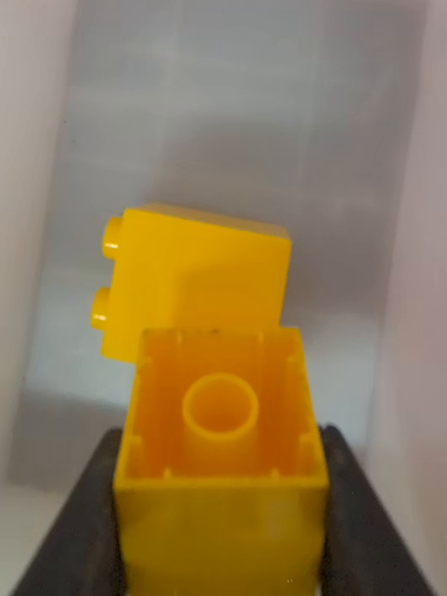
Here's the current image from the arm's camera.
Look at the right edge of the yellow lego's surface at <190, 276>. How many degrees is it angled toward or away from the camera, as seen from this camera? 8° toward
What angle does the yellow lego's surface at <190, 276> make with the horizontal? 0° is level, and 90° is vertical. 5°
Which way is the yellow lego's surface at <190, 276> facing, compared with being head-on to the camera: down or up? down
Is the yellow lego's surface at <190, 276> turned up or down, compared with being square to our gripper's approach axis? up
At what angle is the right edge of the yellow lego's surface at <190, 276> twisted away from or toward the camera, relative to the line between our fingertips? 6° toward
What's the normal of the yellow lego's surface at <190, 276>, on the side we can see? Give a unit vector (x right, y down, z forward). [-0.08, 0.21, -0.97]
